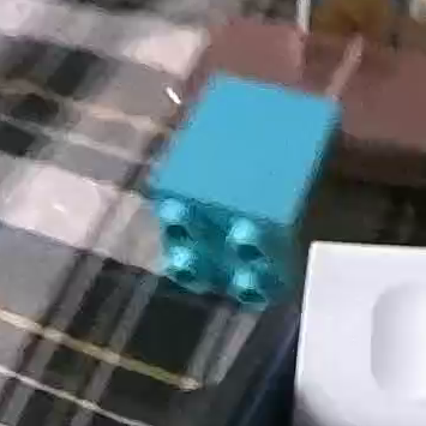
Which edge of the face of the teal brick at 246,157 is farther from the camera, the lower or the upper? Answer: Upper
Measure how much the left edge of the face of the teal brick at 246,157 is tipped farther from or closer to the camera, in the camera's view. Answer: 2 degrees farther
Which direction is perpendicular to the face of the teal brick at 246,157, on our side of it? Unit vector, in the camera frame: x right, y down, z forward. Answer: (-0.07, -0.63, -0.77)
